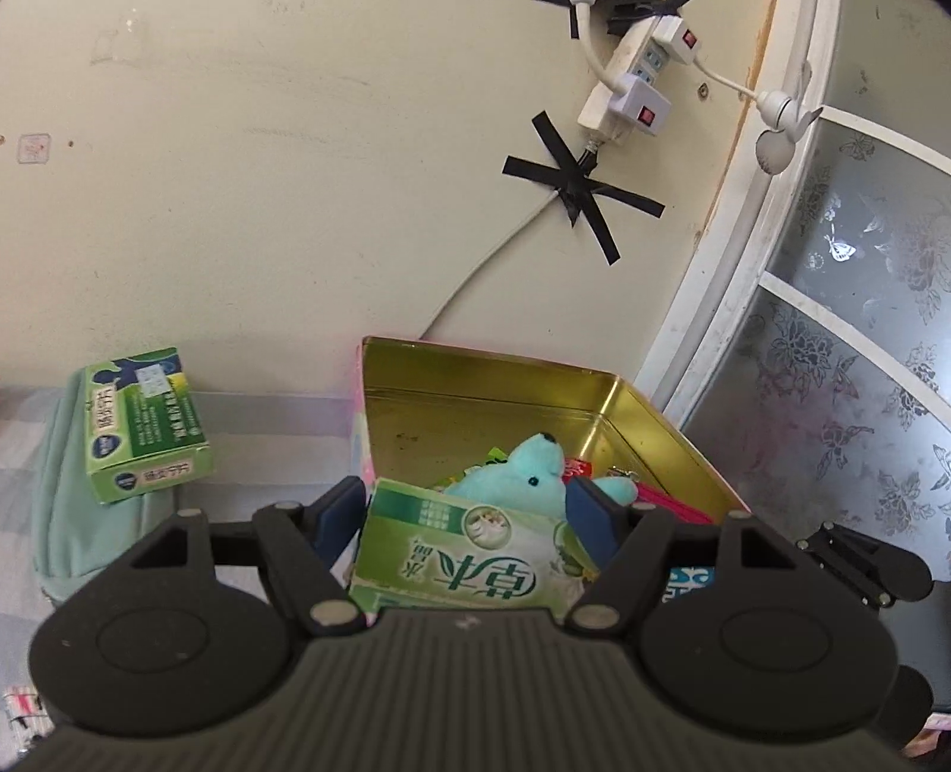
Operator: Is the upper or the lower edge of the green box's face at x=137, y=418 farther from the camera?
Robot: Upper
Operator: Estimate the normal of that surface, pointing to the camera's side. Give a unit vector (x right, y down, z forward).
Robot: (0.22, -0.84, -0.50)
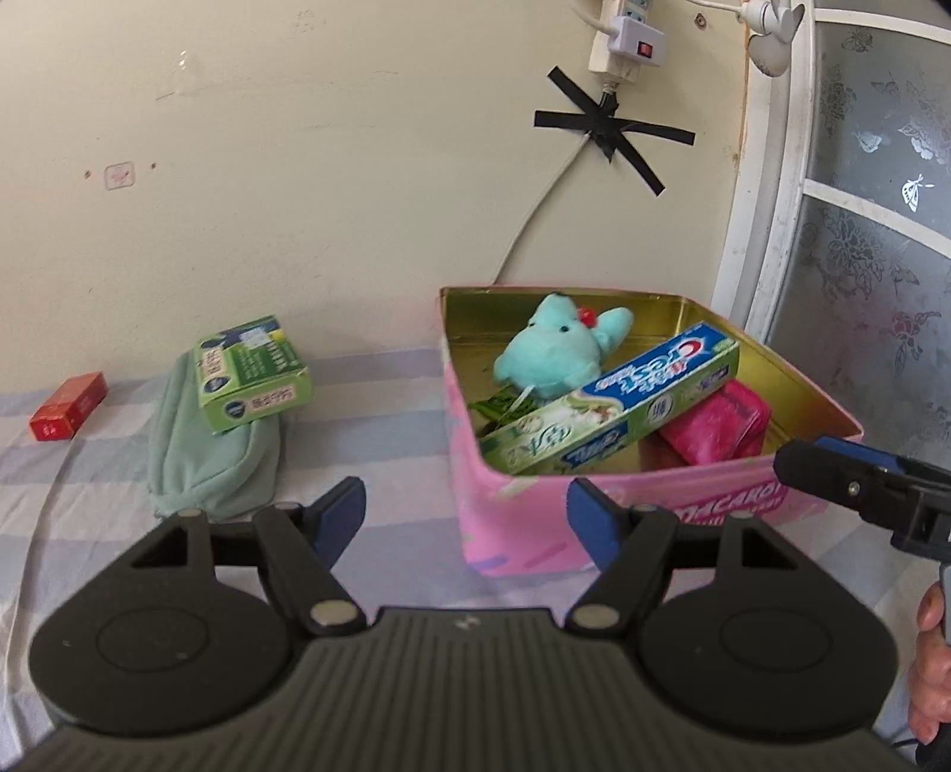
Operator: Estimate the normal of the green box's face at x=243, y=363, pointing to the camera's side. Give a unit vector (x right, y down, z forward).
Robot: (-0.03, -0.85, -0.53)
